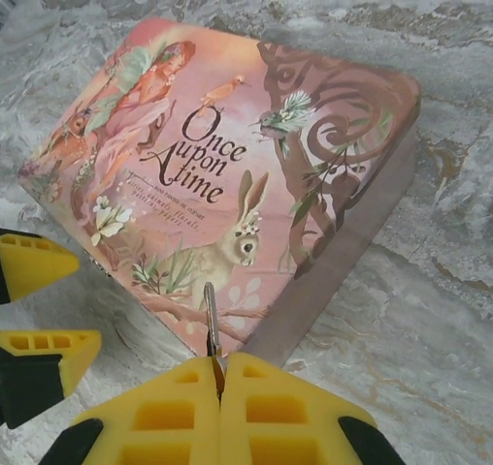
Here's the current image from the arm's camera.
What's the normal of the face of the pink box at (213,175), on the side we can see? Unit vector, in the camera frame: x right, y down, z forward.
x=-0.35, y=-0.38, z=-0.86
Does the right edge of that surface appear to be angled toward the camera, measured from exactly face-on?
Yes.
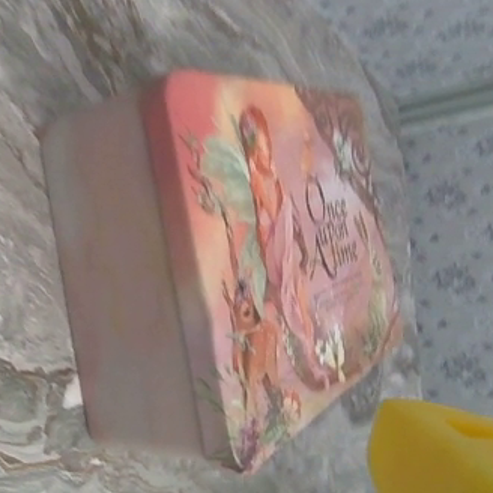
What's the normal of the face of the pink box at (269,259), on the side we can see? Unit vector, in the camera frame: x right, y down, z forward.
x=0.87, y=-0.11, z=-0.48
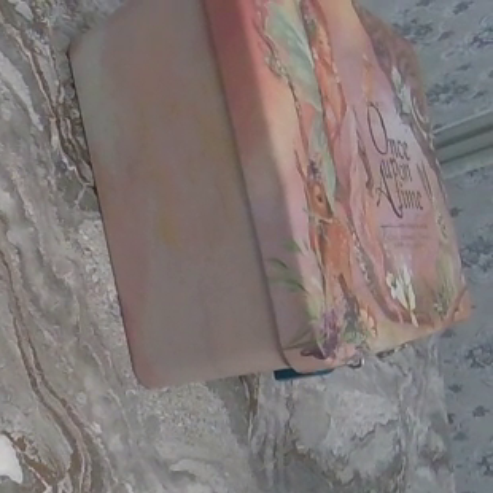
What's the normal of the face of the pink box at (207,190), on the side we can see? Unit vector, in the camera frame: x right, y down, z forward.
x=-0.47, y=-0.01, z=-0.88
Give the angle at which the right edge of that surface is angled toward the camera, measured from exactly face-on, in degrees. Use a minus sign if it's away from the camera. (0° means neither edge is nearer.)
32
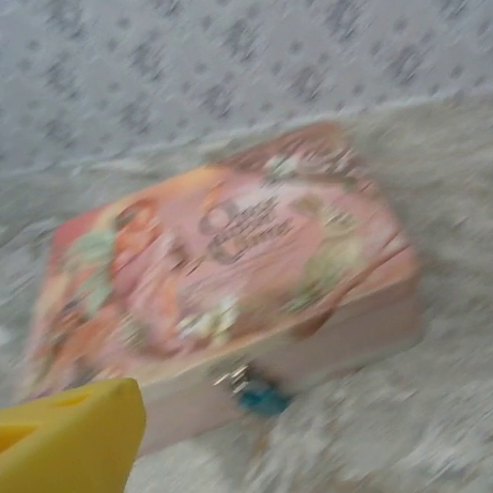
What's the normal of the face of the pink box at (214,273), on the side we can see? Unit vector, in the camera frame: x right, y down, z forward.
x=-0.38, y=-0.62, z=-0.69
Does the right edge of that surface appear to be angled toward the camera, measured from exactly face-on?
Yes.
